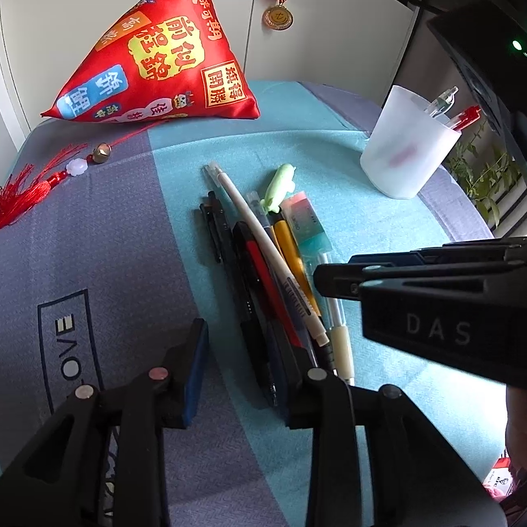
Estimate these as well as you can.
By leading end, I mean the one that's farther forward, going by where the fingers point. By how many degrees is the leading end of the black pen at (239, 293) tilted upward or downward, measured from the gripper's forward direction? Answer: 46° up
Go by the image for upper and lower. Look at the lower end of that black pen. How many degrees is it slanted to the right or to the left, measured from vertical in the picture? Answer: 17° right
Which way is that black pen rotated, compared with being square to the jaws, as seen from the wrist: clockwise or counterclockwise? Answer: CCW
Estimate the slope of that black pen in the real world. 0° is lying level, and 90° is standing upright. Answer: 0°
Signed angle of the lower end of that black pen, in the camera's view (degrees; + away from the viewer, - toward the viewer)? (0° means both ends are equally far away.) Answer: -25
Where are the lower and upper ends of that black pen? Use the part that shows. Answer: (270, 394) and (209, 191)
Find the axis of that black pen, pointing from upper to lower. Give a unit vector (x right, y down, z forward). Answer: [0.31, 0.85, -0.43]
